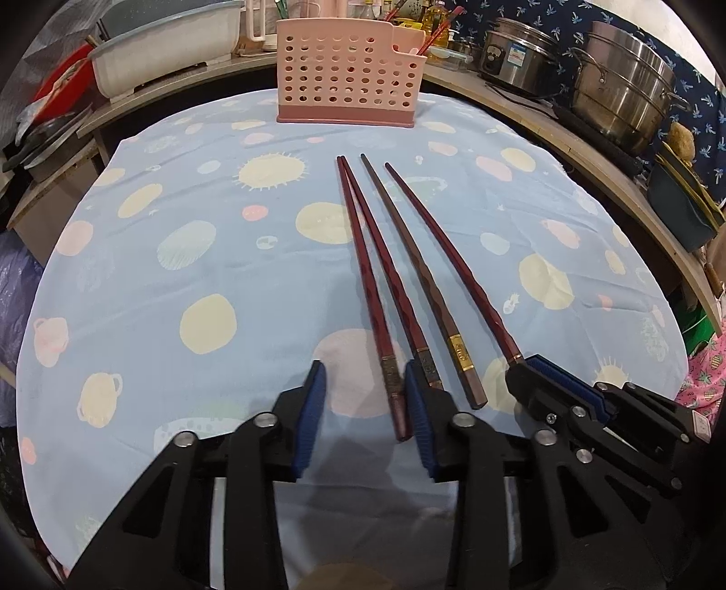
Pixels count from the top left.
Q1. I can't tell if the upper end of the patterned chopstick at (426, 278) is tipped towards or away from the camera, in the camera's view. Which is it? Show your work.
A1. Ends: upper (361, 154); lower (480, 407)
Axis, lower to upper (right, down, forward): [-0.24, -0.80, 0.56]
Result: away from the camera

